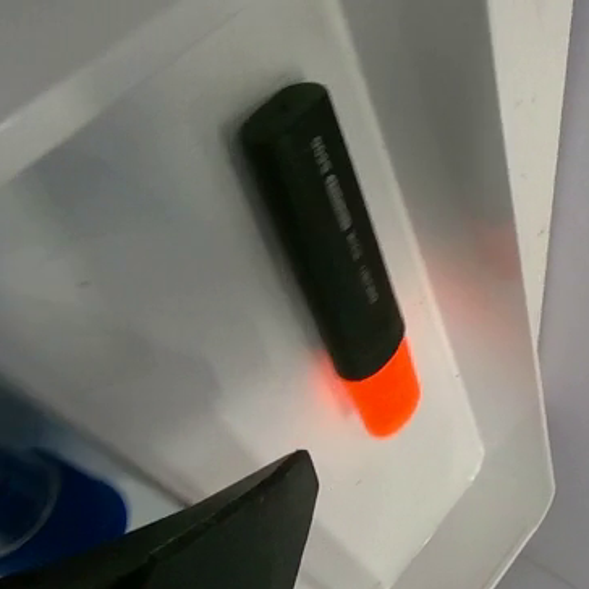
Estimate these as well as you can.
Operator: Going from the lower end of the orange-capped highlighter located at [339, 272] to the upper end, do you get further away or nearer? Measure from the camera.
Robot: nearer
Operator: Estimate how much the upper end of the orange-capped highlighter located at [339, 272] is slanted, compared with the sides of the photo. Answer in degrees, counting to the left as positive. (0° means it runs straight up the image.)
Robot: 21
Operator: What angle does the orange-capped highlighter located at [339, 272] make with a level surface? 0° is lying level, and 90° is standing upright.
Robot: 3°
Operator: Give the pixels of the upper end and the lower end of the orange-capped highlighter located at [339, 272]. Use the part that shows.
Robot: [269, 91] and [401, 431]
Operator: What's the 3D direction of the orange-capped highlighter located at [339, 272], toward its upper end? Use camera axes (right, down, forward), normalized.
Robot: (-0.32, -0.72, -0.61)
